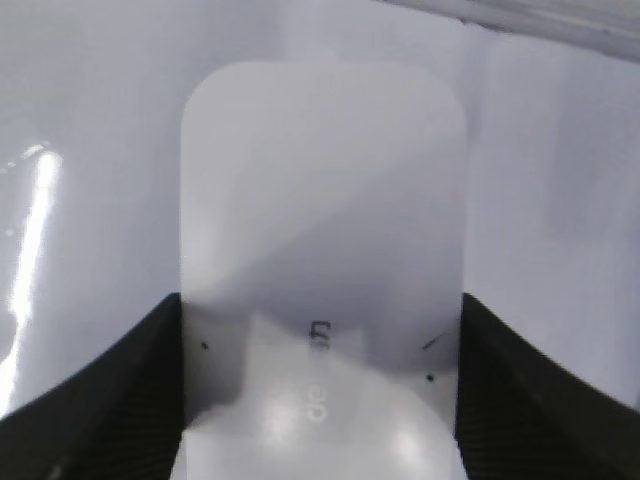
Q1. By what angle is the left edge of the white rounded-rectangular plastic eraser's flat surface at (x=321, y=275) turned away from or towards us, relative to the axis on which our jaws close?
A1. away by 3°

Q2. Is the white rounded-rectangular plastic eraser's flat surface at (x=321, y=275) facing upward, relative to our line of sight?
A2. no

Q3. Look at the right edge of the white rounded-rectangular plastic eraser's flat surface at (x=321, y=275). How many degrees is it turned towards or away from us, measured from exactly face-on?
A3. towards by 2°

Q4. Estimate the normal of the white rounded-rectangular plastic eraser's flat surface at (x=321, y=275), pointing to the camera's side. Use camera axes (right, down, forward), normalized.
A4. [-0.03, 0.13, -0.99]

